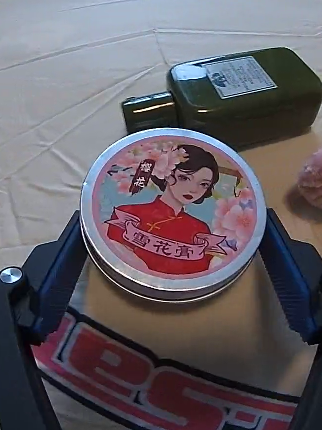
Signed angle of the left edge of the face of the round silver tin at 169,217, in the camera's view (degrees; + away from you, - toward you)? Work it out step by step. Normal (right, down, forward): x=0.05, y=-0.44, z=-0.90
Result: -5
